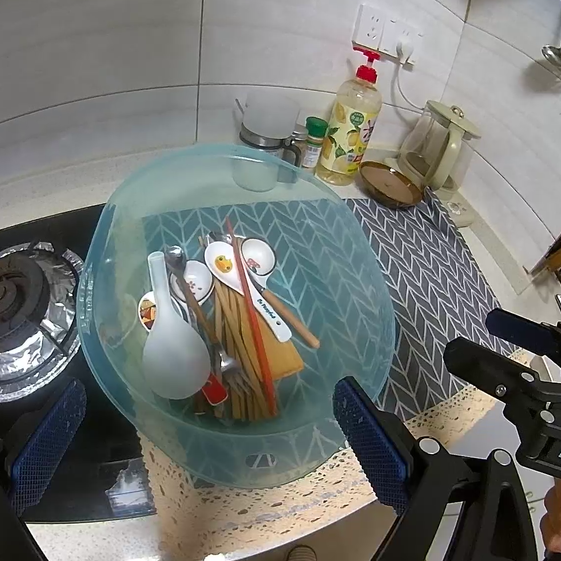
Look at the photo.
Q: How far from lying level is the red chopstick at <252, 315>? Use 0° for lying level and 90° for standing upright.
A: 3 degrees
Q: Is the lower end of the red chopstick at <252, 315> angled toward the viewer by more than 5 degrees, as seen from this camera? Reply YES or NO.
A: YES
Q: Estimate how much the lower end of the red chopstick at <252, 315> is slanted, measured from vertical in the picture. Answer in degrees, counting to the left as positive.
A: -13
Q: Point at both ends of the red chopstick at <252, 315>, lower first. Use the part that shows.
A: <275, 415> and <227, 216>
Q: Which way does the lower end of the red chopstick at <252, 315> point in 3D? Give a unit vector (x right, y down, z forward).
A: x=0.26, y=0.82, z=-0.51
